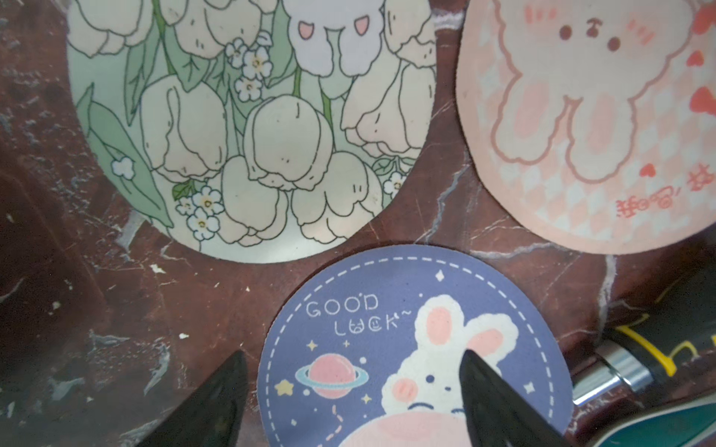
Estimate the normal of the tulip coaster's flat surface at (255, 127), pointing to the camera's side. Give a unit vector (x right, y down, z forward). x=0.02, y=0.18, z=-0.98
